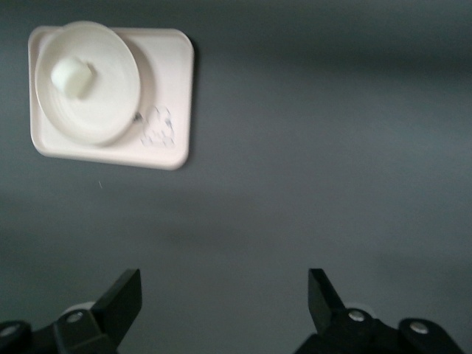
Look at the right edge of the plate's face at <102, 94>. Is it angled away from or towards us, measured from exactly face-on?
towards
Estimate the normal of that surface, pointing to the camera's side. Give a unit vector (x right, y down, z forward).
[-0.16, 0.16, -0.97]
